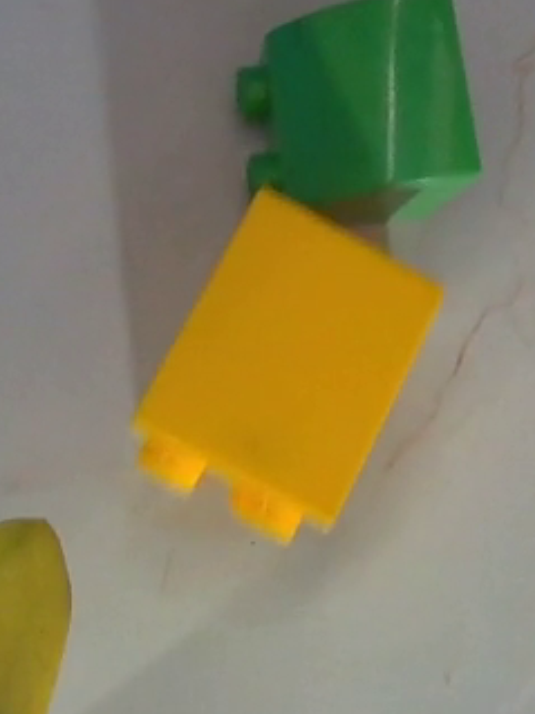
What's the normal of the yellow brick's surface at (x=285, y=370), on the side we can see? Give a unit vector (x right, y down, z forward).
(0.08, -0.03, -1.00)
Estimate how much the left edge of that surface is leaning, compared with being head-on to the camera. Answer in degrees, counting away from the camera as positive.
-6
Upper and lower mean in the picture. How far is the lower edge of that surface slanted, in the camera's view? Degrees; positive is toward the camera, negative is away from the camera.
1
